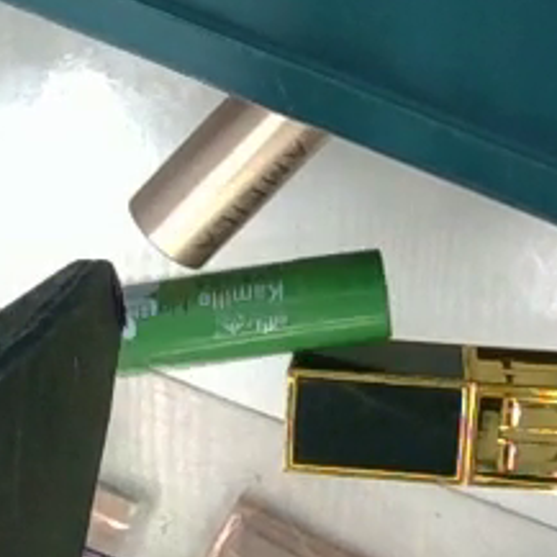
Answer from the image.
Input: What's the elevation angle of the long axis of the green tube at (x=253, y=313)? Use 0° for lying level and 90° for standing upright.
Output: 2°
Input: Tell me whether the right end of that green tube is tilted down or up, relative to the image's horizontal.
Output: up
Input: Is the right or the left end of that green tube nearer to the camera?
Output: the right end
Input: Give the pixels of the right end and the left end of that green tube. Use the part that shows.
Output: (x=388, y=292) and (x=114, y=334)
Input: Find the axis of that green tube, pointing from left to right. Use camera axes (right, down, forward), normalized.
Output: x=0.98, y=-0.15, z=-0.13
